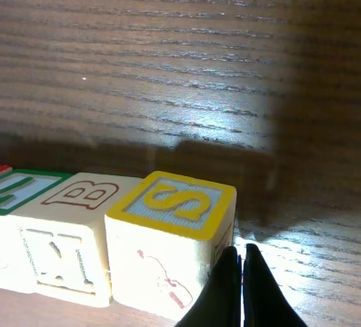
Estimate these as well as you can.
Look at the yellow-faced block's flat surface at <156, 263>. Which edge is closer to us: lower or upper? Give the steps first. Normal (right, down, forward): [-0.40, 0.36, -0.84]
Result: Upper.
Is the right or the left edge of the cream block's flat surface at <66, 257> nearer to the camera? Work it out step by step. Normal (right, down, forward): [-0.36, 0.37, -0.86]
Result: Right.
